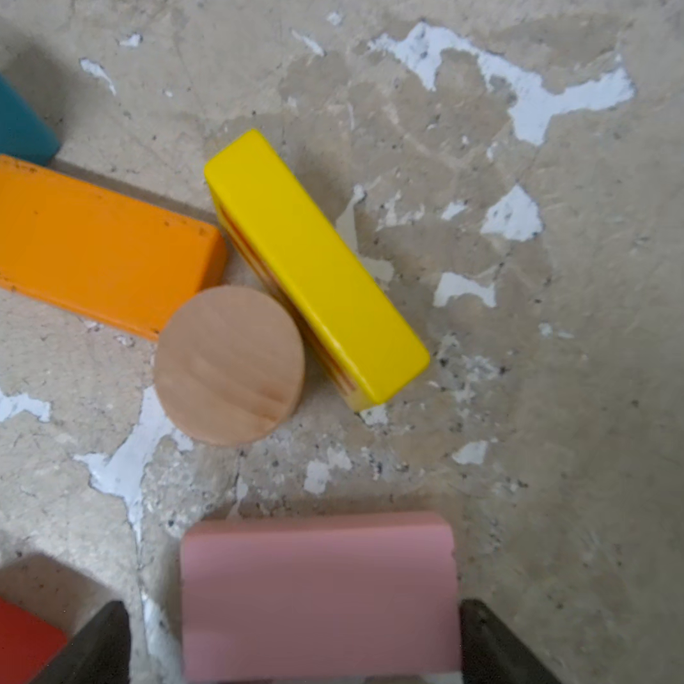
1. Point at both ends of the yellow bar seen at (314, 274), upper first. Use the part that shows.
(218, 151) and (403, 388)
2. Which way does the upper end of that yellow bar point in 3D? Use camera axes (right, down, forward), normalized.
x=-0.63, y=-0.77, z=0.10
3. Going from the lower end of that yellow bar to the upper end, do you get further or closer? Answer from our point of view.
Further.
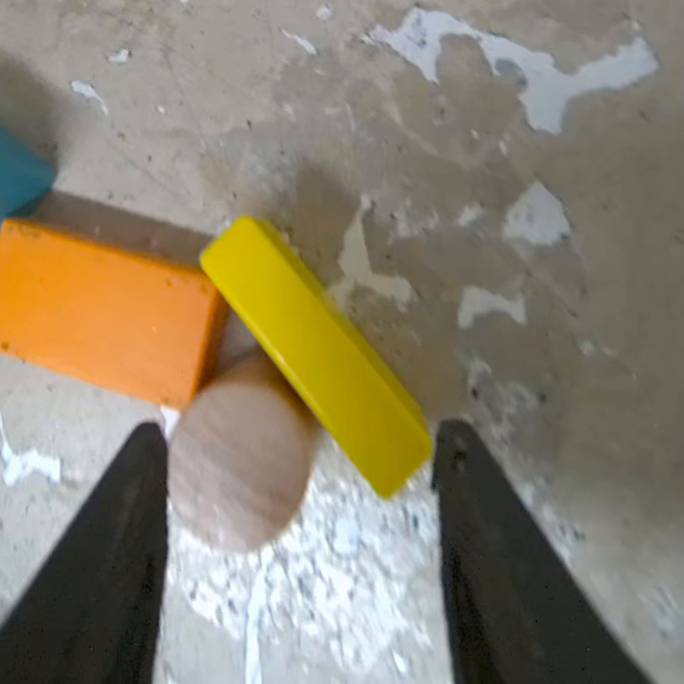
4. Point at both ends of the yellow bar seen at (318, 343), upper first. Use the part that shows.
(231, 225) and (415, 475)
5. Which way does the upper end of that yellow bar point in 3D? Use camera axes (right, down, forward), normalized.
x=-0.64, y=-0.76, z=-0.05
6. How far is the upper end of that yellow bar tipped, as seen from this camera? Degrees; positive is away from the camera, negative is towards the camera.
-2
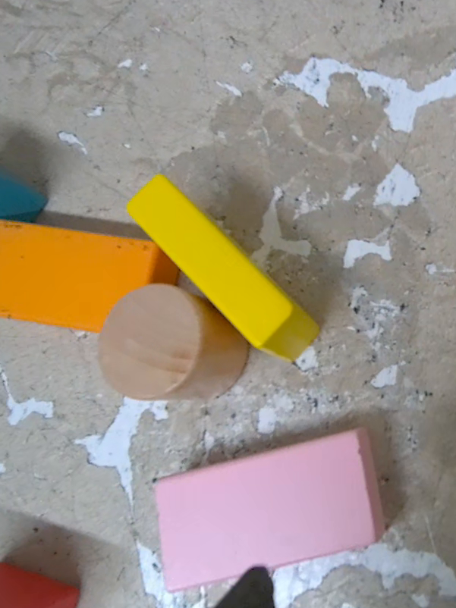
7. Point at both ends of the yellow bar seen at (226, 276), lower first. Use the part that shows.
(300, 354) and (141, 188)
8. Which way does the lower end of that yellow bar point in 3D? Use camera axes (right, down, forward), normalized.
x=0.61, y=0.66, z=-0.44
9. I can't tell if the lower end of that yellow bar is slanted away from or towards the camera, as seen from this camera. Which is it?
Towards.
